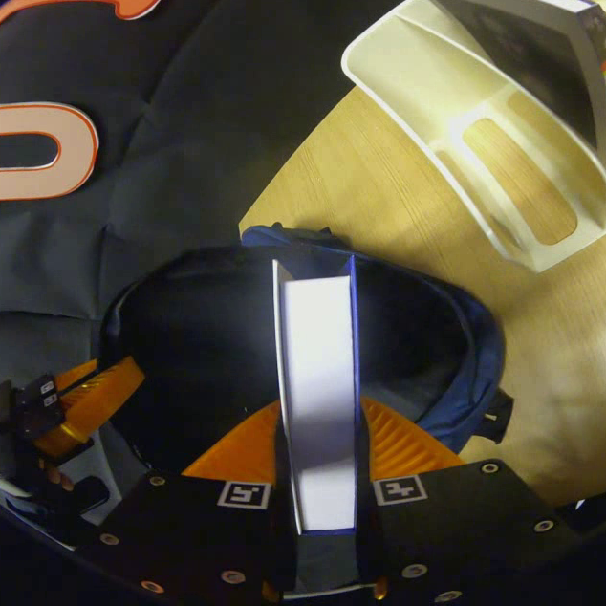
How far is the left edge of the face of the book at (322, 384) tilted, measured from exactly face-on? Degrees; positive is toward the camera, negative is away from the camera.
-3
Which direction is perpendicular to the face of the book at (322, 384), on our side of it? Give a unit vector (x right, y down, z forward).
x=-0.11, y=-0.06, z=-0.99
